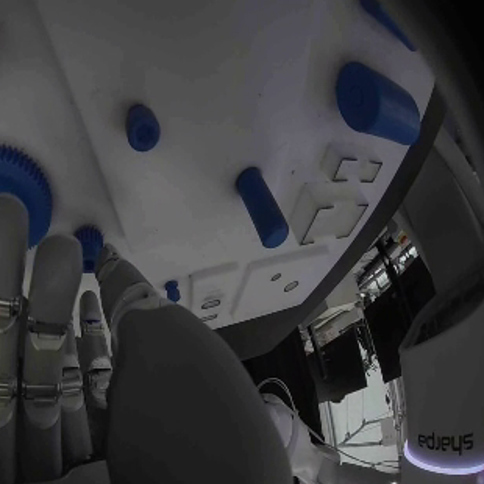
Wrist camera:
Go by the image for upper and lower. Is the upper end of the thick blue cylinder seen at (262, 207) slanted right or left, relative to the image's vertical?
Left
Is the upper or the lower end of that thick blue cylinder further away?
The upper end
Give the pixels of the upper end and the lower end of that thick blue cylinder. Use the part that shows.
(243, 170) and (279, 245)
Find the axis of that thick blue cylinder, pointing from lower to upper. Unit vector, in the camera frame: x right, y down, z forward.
[-0.37, -0.80, 0.47]
